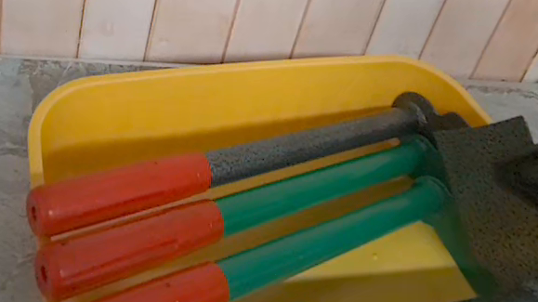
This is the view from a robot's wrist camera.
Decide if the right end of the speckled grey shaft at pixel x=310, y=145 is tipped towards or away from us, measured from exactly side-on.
away

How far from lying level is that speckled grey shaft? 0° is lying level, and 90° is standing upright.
9°

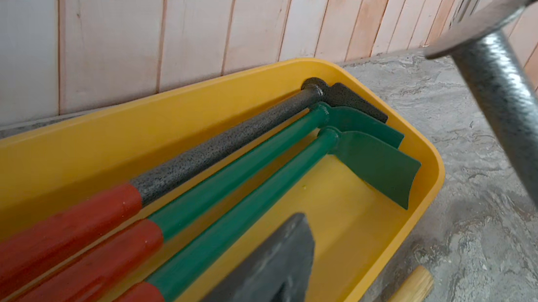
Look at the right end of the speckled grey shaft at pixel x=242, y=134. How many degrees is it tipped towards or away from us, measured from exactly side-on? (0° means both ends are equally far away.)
away by 44°

